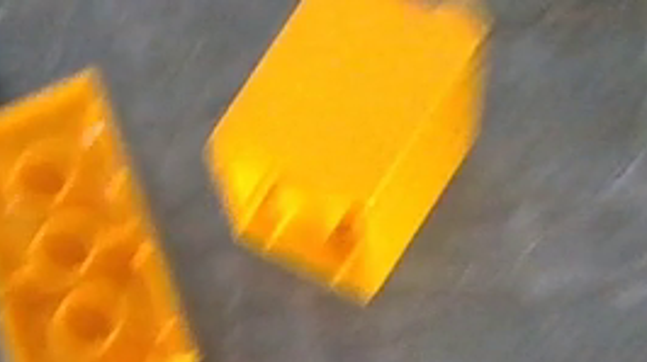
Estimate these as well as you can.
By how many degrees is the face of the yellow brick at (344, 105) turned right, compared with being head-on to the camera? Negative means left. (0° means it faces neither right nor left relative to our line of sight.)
-6
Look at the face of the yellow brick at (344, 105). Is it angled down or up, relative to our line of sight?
up
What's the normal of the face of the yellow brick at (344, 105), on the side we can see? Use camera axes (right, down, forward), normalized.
[-0.10, -0.53, -0.84]
